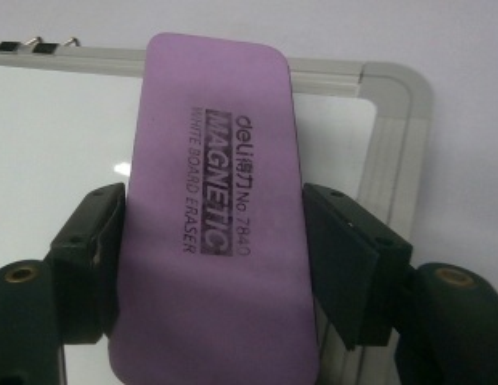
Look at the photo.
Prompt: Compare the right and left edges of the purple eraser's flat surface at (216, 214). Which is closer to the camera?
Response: left

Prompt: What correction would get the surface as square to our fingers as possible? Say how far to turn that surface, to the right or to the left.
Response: turn it left by 3°

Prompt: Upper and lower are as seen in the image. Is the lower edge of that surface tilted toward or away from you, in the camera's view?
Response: toward

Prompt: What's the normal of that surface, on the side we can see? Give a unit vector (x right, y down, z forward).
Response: [0.24, -0.31, -0.92]

